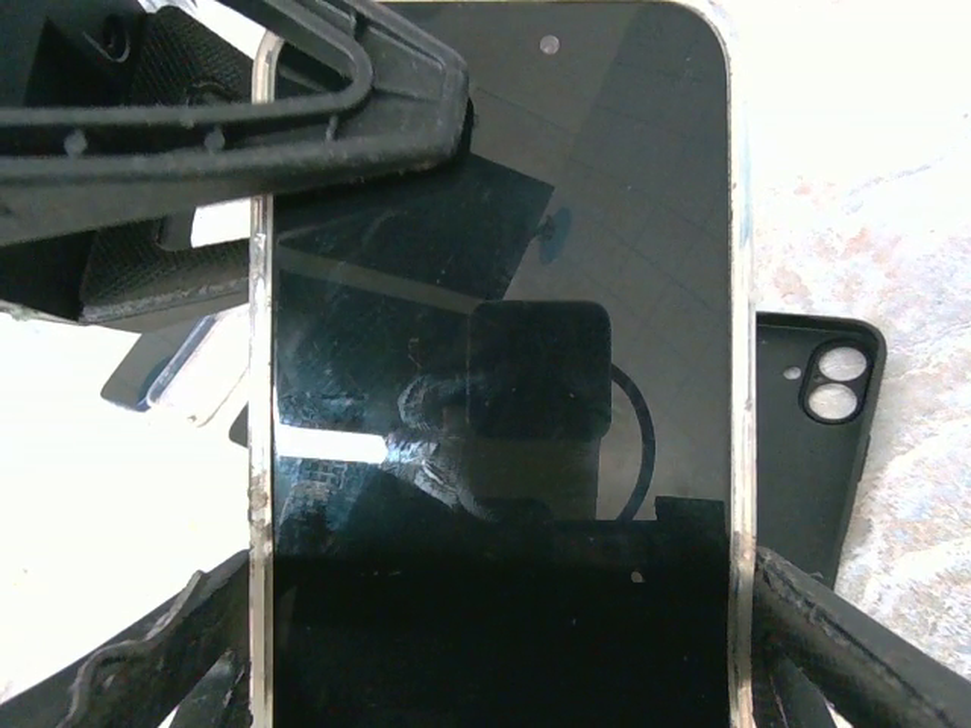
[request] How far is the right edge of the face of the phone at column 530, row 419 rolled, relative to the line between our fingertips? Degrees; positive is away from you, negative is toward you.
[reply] -1
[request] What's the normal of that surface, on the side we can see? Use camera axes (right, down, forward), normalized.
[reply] (-0.05, -0.05, -1.00)
